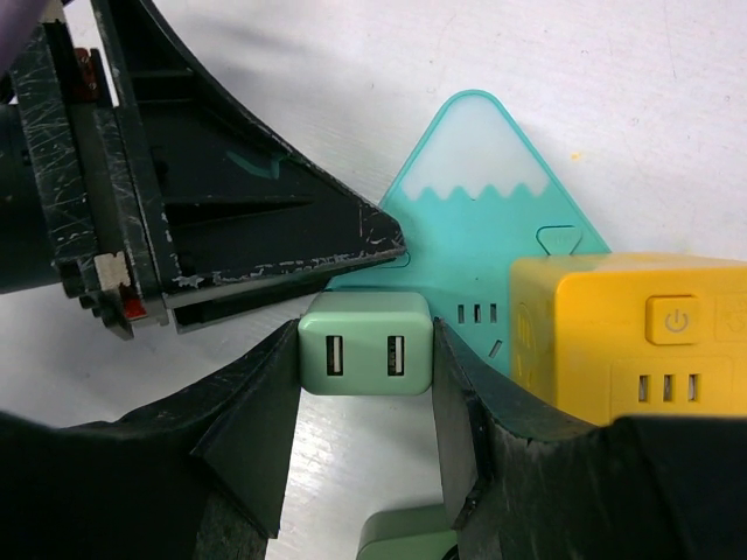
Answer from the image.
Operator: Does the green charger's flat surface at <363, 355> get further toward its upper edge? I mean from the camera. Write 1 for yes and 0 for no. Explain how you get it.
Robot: Normal (right, down, forward): x=-0.05, y=0.08, z=-1.00
Result: 0
